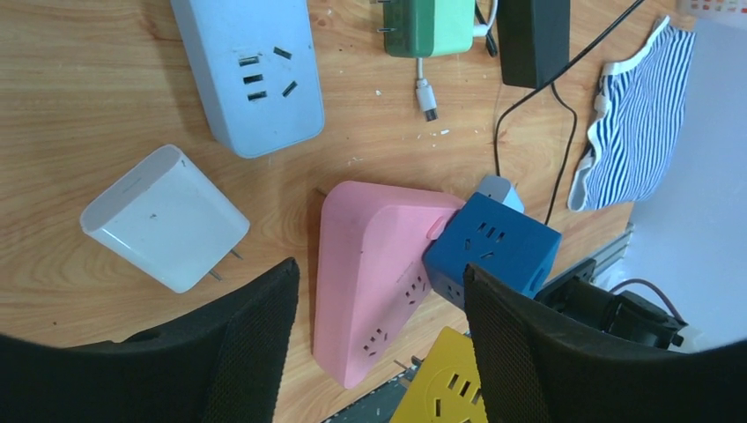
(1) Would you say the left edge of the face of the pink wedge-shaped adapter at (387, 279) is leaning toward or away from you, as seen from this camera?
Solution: toward
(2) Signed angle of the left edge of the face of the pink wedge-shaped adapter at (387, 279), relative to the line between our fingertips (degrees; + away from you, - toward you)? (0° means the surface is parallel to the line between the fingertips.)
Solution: -47
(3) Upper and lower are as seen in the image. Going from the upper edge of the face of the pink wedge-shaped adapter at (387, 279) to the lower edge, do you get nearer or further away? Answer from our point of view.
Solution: further away
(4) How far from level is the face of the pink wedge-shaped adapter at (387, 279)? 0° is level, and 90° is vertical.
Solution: 10 degrees
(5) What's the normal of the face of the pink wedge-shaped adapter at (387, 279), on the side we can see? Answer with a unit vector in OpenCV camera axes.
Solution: [0.71, 0.42, -0.57]
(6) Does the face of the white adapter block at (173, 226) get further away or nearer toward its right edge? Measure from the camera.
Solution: further away
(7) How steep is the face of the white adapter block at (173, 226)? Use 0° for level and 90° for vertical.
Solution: 1 degree
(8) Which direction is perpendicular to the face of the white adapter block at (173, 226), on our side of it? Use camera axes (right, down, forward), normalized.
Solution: [0.65, 0.30, -0.70]
